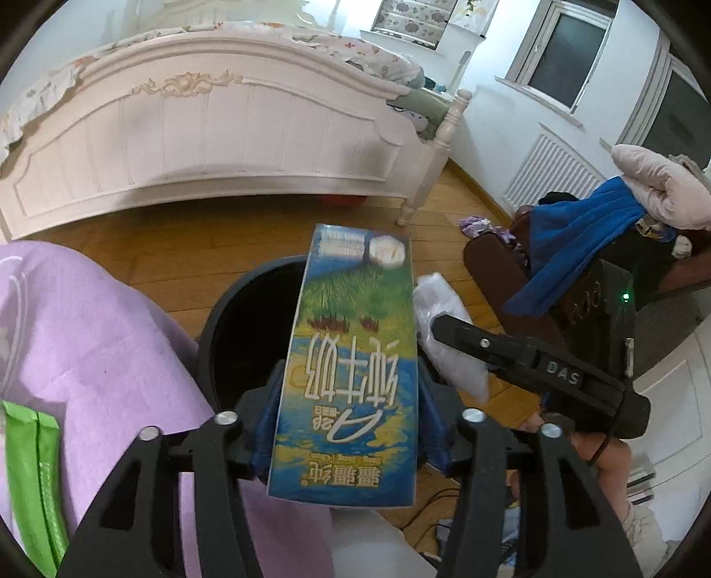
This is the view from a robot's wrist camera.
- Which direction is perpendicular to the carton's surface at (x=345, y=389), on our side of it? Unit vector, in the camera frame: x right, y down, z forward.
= x=0.12, y=-0.54, z=-0.83
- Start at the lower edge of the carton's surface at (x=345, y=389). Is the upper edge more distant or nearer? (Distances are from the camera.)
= more distant
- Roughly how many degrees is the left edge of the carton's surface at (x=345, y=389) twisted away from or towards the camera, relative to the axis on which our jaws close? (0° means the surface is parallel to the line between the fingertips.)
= towards by 5 degrees
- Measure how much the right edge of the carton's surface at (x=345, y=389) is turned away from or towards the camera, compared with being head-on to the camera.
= away by 5 degrees
